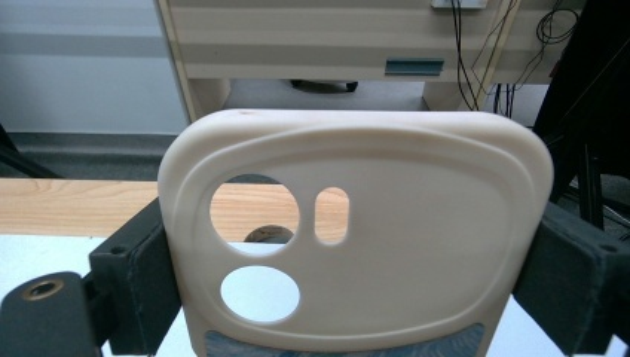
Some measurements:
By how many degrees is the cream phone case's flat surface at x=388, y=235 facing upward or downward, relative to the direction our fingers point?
Downward by 5 degrees.
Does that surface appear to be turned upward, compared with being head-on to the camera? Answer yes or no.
No.
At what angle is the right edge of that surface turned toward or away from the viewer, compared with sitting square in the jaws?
Away from the viewer by 1 degree.
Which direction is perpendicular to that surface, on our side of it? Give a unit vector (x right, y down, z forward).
[0.02, 0.38, -0.92]
